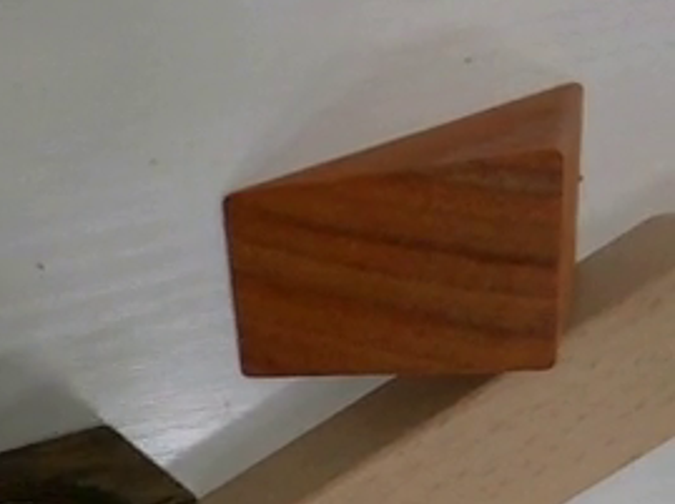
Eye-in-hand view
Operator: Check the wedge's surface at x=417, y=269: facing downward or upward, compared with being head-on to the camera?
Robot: downward
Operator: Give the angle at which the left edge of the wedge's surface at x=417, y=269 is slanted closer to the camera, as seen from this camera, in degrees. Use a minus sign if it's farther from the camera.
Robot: -6
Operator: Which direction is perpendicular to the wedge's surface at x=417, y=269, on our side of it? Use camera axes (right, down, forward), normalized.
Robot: [-0.16, 0.31, -0.94]
